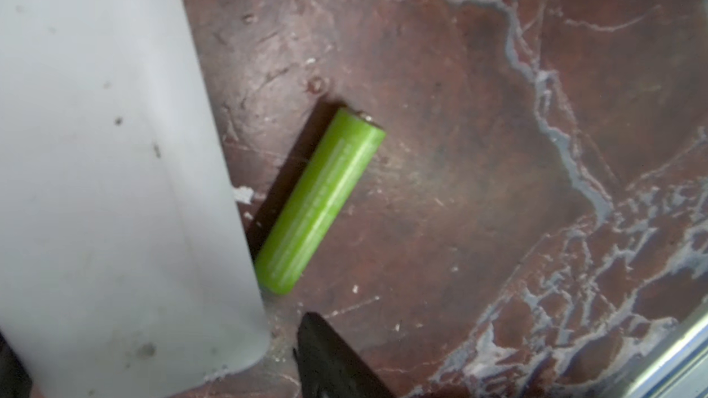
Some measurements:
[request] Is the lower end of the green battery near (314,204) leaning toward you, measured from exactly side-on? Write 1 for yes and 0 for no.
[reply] 0
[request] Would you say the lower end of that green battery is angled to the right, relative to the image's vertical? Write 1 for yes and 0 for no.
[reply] 0
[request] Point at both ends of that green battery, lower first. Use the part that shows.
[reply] (267,289) and (362,118)
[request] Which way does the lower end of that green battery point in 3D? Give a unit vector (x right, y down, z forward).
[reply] [-0.50, 0.83, 0.25]
